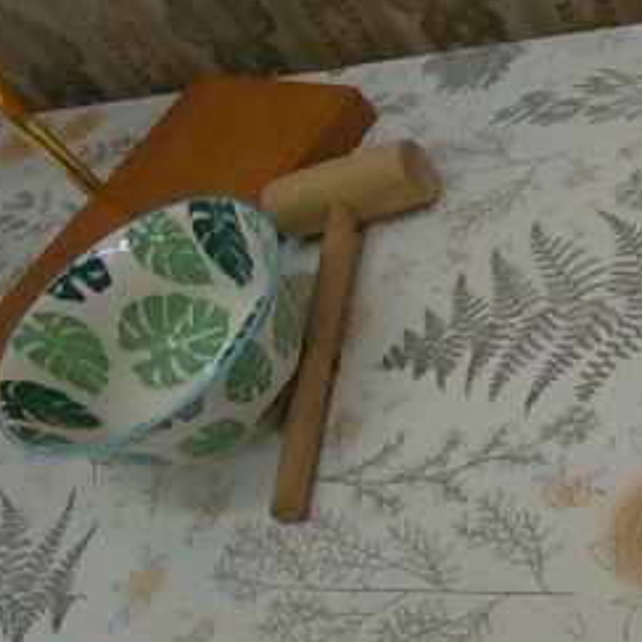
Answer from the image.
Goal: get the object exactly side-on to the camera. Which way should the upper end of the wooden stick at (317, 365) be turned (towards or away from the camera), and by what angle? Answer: Turn it towards the camera by 37 degrees
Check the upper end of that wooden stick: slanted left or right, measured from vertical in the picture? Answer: Right
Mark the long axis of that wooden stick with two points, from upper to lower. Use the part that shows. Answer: (349, 205) and (286, 522)
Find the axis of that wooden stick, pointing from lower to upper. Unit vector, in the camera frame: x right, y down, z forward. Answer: (0.17, -0.77, 0.62)
